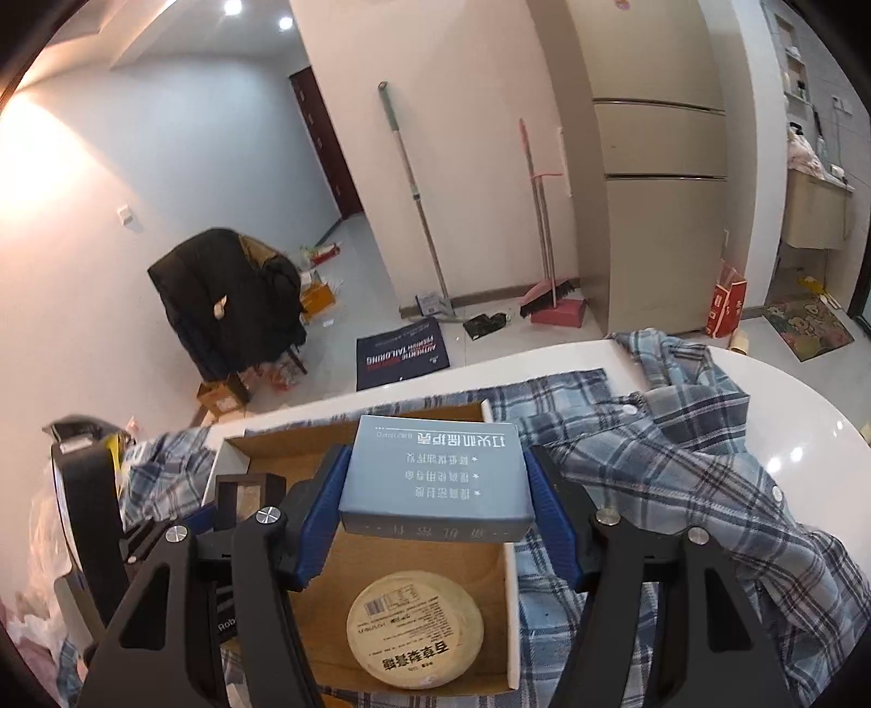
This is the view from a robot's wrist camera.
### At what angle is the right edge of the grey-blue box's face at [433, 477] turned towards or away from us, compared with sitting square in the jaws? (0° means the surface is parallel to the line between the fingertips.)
Away by 3 degrees

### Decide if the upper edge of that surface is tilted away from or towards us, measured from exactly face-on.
Away

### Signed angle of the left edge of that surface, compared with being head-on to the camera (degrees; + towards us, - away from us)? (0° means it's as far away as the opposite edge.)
4

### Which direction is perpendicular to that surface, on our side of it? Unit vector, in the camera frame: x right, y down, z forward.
[0.06, -0.74, -0.66]

